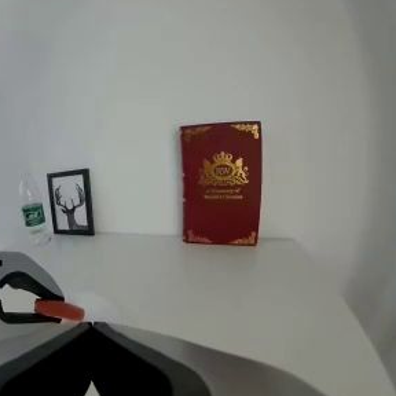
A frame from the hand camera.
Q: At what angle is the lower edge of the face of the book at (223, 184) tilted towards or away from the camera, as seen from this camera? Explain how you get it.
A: Normal (right, down, forward): [-0.04, 0.18, -0.98]
Result: 7° away.
